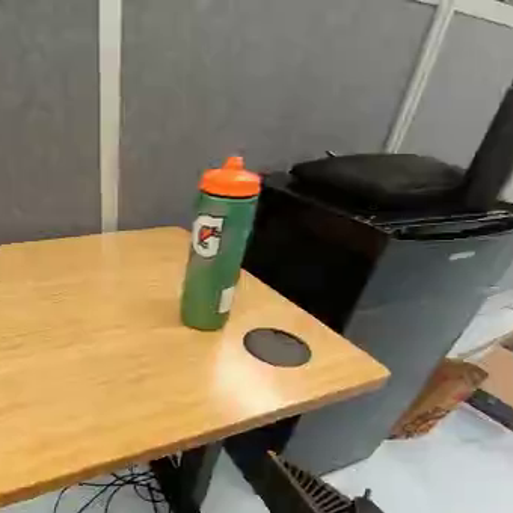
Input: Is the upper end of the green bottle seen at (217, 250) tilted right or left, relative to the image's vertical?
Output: Right
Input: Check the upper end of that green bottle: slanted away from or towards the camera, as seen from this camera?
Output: Towards
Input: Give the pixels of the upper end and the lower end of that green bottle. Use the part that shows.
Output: (236, 157) and (200, 329)
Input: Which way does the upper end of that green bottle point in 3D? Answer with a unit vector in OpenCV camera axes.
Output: (0.21, -0.91, -0.36)
